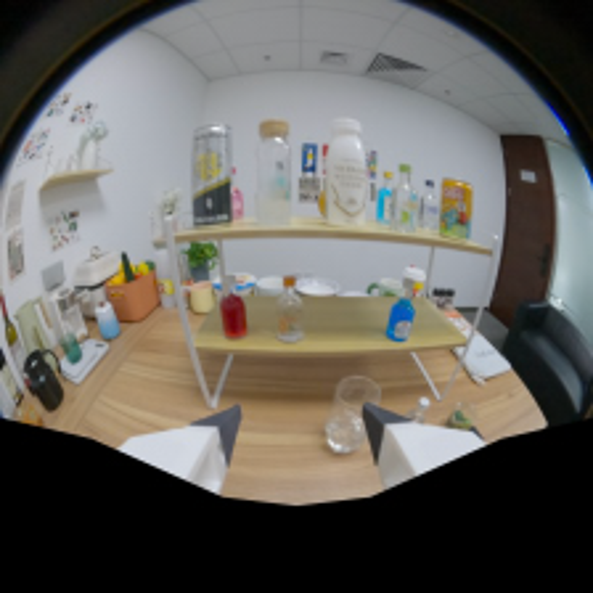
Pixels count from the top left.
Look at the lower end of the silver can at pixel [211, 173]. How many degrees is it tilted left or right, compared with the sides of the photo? 1 deg left.
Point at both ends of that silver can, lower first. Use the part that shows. [212, 224] and [214, 125]
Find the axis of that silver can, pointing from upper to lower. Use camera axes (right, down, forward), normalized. (-0.03, 0.91, 0.41)
